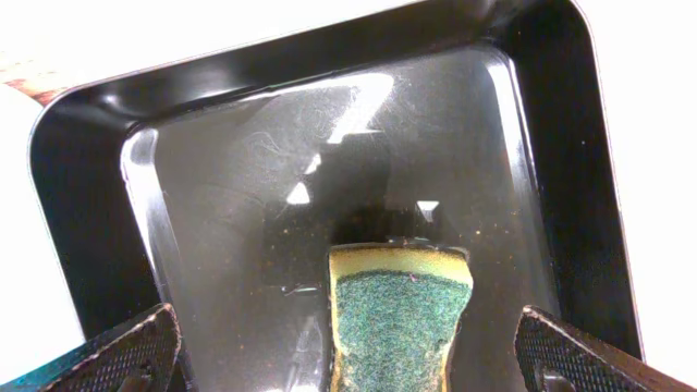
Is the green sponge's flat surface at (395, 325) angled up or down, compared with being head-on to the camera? down
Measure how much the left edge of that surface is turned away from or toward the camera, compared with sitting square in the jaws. away from the camera by 2°
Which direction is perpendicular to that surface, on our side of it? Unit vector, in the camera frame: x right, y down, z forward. [-0.03, 0.11, -0.99]
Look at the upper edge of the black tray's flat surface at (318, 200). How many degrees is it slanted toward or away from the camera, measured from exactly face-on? toward the camera by 7°
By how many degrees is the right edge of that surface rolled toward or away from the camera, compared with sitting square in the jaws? 0°
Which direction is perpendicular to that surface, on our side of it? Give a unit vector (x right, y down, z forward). [0.00, 0.11, -0.99]
